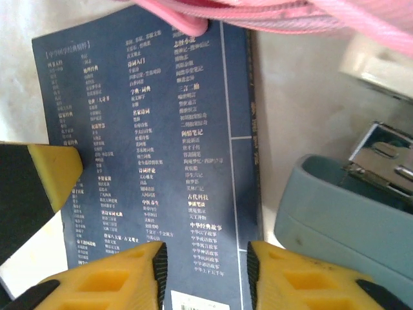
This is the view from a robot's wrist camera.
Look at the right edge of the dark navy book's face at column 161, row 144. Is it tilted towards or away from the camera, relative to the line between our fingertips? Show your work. Normal (right, down, forward): [-0.42, 0.14, -0.90]
Line between the fingertips: [1.00, 0.00, 0.00]
Result: towards the camera
